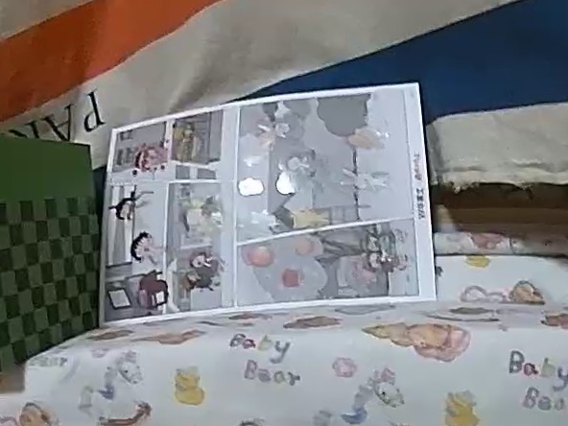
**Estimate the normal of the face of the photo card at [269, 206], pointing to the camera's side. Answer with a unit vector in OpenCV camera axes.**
x=-0.19, y=-0.35, z=-0.92

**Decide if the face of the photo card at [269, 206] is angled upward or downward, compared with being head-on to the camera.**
Up.

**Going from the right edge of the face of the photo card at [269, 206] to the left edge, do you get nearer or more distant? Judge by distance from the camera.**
More distant.

